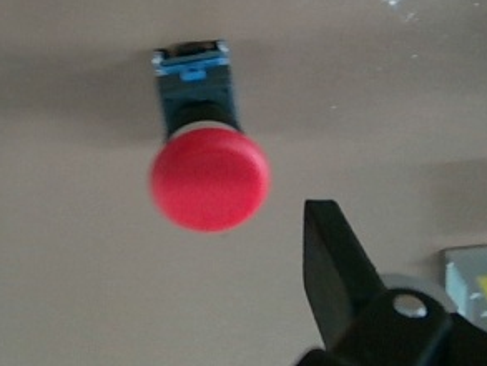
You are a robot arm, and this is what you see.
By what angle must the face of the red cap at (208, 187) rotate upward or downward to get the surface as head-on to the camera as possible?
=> Turn it 34° up.
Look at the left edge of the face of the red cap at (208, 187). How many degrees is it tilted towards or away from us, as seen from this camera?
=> 8° towards.
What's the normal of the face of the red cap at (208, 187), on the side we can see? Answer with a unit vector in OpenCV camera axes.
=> (0.16, 0.55, -0.82)
